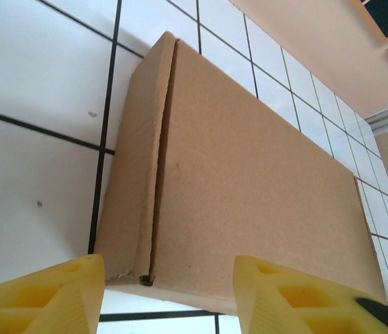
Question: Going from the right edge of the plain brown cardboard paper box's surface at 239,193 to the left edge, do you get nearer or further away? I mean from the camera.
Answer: Nearer

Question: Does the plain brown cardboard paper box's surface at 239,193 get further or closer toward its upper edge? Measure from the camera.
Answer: Further

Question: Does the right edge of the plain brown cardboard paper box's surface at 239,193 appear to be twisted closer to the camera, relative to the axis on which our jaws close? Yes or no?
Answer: No

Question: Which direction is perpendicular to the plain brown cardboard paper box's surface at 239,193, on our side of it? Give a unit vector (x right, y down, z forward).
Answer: x=0.68, y=-0.32, z=-0.66

